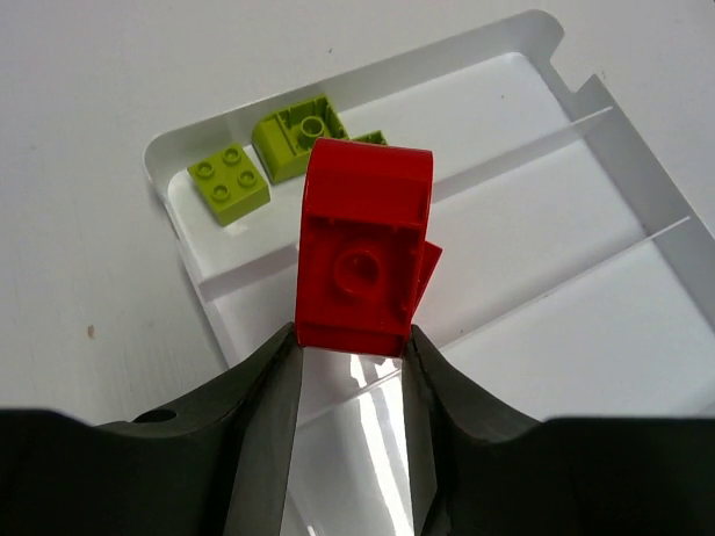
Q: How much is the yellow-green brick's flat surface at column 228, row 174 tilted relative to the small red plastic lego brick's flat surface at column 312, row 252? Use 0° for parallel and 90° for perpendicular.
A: 37 deg
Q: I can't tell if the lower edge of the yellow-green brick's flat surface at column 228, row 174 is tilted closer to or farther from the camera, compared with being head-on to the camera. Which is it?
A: Closer
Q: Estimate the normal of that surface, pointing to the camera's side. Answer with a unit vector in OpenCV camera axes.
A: (0.12, -0.28, -0.95)
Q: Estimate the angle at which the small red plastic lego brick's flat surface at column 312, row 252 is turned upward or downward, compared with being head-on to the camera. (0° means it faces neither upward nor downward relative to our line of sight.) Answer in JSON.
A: {"direction": "down", "degrees": 16}
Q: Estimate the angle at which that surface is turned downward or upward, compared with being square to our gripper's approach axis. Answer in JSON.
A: {"direction": "up", "degrees": 31}
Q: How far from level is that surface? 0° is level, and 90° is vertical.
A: 38 deg
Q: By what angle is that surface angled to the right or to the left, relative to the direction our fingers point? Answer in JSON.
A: {"direction": "left", "degrees": 6}
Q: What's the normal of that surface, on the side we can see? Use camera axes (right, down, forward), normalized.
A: (-0.12, 0.30, -0.95)
